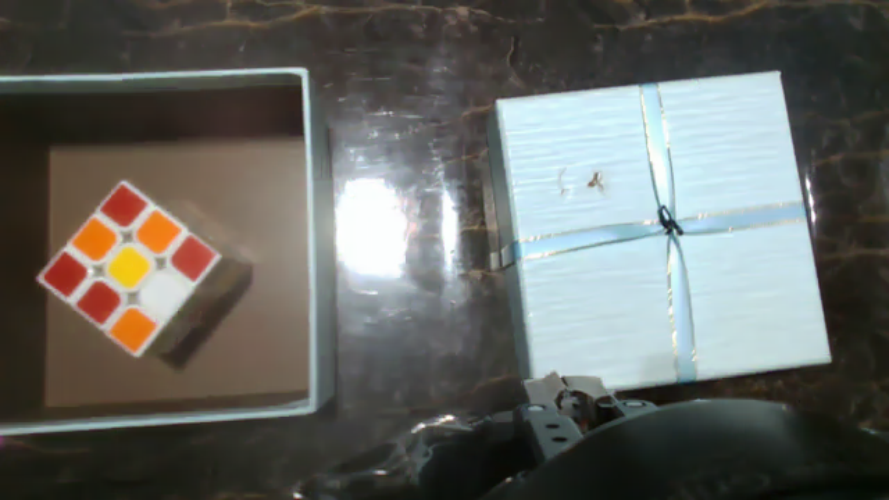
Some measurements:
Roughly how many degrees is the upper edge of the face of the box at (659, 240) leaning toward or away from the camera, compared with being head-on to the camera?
away by 6 deg
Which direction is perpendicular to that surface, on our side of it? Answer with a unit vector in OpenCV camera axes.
(0.01, -0.08, -1.00)
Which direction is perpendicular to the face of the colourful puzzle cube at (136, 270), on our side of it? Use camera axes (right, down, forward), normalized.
(0.04, -0.16, -0.99)
